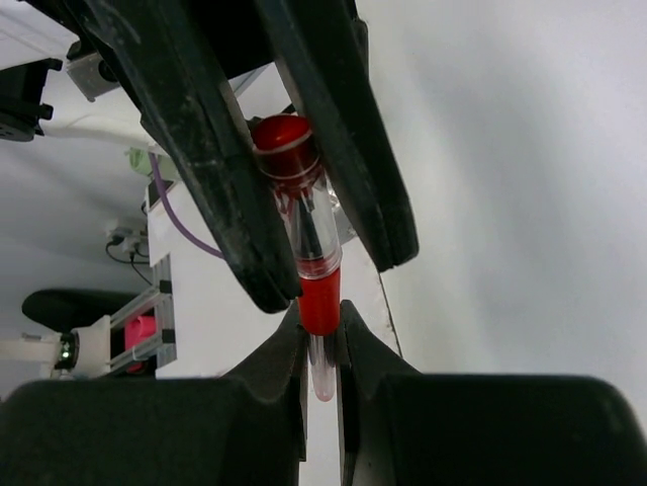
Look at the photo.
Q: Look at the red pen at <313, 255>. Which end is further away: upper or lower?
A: Lower
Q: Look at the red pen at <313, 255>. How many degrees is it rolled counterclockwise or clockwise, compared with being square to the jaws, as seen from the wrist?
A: 3° CCW
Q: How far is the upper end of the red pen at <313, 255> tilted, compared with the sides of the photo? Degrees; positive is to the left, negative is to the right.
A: 7
